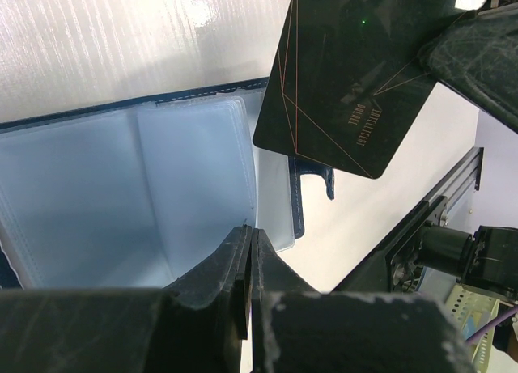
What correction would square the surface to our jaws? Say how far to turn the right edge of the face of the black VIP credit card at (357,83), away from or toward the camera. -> turn it 9° away from the camera
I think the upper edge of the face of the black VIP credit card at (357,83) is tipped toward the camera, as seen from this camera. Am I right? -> yep
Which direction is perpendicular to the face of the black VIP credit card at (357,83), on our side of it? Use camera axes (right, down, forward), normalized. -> [-0.18, 0.52, -0.84]
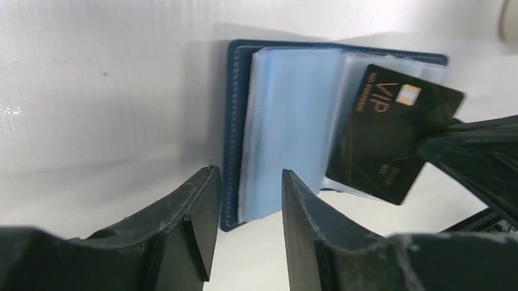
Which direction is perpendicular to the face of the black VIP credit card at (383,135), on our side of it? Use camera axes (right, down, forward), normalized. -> [-0.35, 0.33, -0.87]
